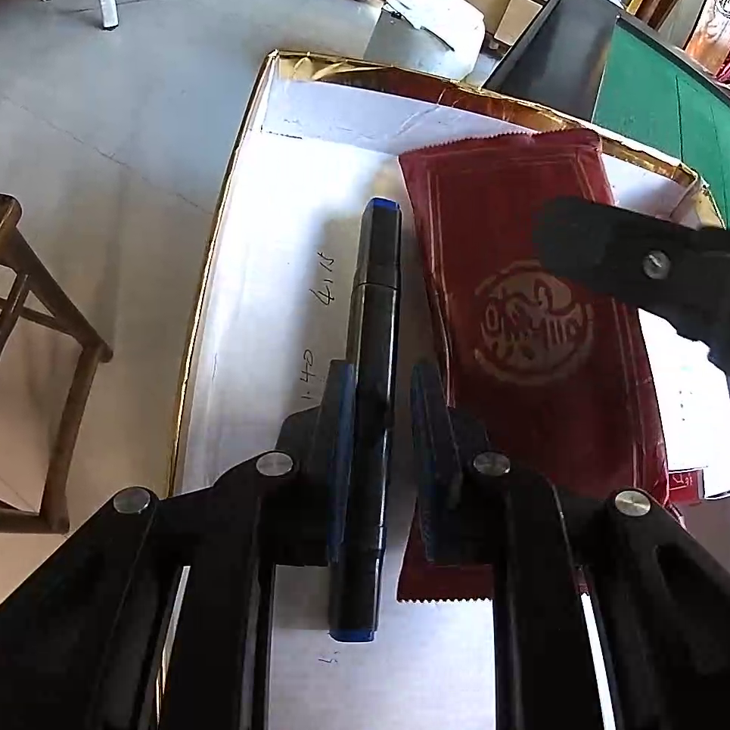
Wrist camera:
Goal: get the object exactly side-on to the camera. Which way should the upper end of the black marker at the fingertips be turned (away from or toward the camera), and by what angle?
Turn it toward the camera by 15°.
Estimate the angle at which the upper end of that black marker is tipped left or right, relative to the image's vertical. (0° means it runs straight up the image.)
Right by 3°.
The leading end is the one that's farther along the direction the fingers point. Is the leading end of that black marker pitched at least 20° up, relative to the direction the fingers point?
Yes.
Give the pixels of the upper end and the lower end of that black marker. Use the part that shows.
(383,198) and (357,642)
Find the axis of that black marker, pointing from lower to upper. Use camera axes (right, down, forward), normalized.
x=0.06, y=-0.95, z=0.32
